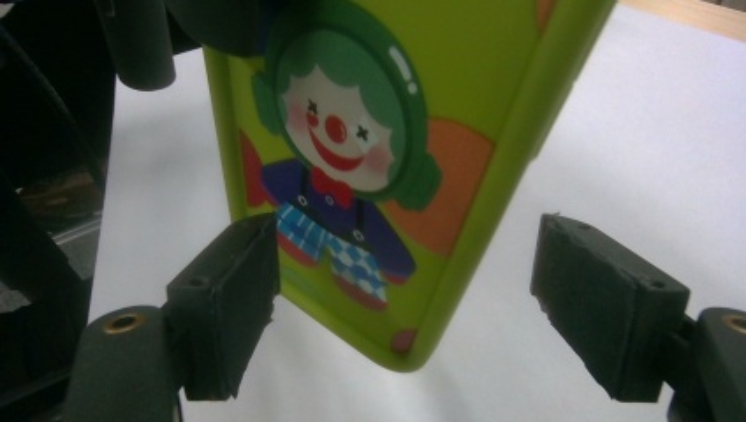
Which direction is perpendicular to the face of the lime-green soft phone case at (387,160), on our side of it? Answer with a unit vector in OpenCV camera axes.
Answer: (-0.59, 0.48, -0.66)
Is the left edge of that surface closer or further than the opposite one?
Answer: Further
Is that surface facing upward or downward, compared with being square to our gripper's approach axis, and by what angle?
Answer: Downward by 18°
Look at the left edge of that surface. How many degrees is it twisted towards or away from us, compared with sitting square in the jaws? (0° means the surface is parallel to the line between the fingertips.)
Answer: Away from us by 36°
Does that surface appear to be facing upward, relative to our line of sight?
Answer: No
